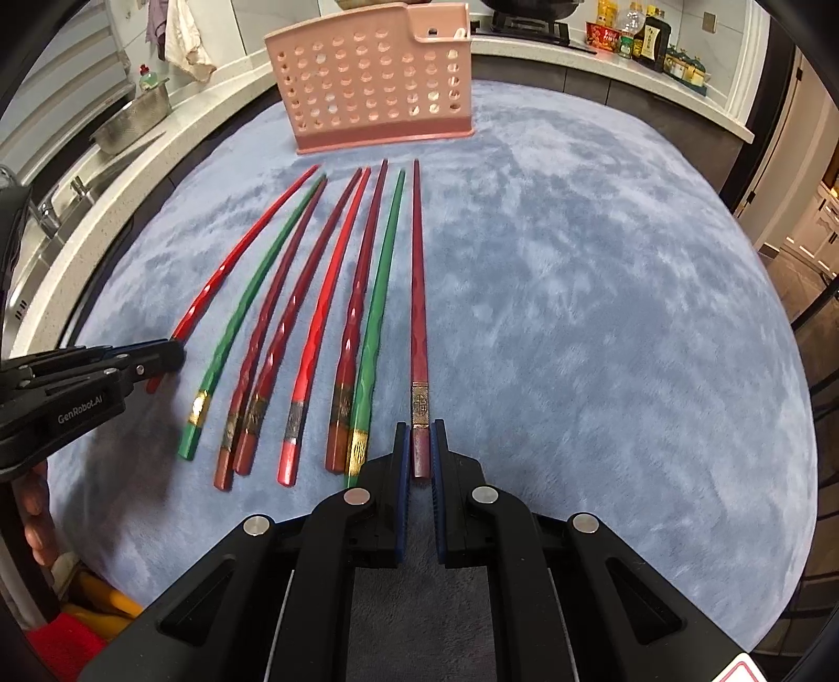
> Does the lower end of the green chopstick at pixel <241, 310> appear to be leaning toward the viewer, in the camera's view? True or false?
True
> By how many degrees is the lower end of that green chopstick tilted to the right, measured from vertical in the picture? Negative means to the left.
-26
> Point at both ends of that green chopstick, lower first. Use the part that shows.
<184, 458> and <325, 174>
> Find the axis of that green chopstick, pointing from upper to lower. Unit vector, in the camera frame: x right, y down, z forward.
x=-0.19, y=0.86, z=-0.48
